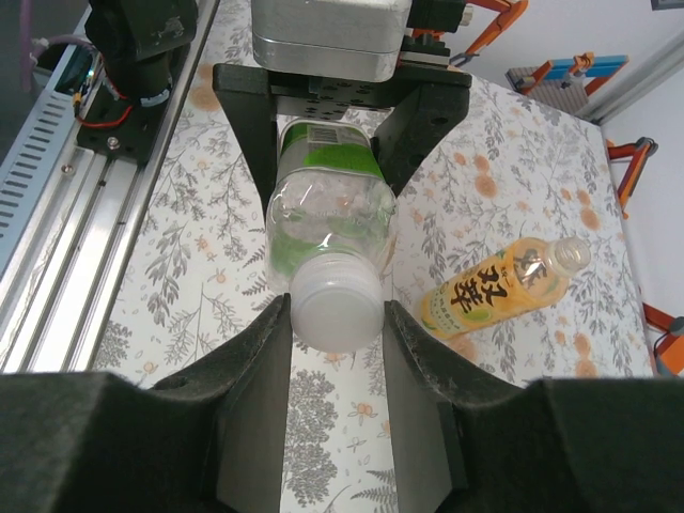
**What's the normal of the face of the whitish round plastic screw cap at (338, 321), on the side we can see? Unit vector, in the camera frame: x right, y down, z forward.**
[0.06, 0.47, -0.88]

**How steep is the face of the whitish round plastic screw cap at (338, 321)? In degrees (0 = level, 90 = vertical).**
53 degrees

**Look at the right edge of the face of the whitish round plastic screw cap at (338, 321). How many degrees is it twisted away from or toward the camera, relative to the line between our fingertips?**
4 degrees away

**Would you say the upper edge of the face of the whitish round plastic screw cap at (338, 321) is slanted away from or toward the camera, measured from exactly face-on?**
toward

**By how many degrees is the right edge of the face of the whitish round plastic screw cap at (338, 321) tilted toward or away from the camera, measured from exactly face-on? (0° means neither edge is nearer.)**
4 degrees away

